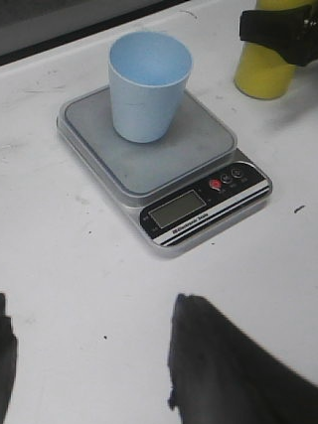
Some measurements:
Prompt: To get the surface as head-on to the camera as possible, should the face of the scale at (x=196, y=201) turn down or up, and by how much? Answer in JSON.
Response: {"turn": "down", "degrees": 32}

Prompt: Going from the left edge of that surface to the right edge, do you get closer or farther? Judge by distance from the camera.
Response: Farther.

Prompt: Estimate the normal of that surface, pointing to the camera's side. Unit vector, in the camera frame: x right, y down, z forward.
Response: x=0.20, y=-0.49, z=-0.85

